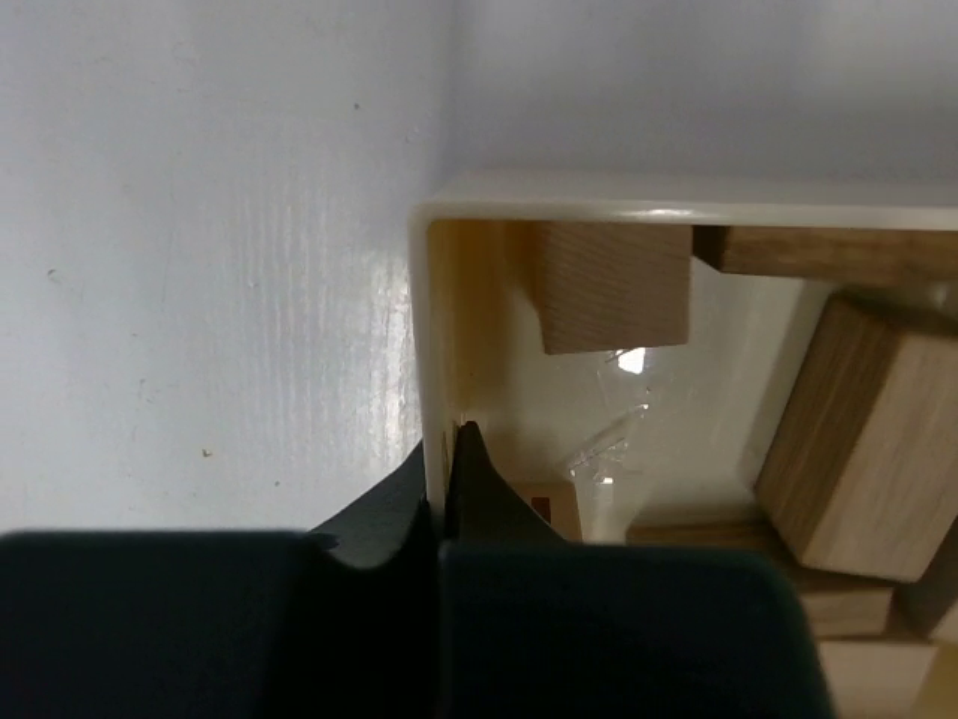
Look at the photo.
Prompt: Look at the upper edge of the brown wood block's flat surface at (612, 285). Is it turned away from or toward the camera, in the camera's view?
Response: toward

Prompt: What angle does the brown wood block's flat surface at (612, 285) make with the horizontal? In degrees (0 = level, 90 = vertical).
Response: 2 degrees

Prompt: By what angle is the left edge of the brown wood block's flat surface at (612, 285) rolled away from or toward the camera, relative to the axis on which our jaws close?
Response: away by 2 degrees

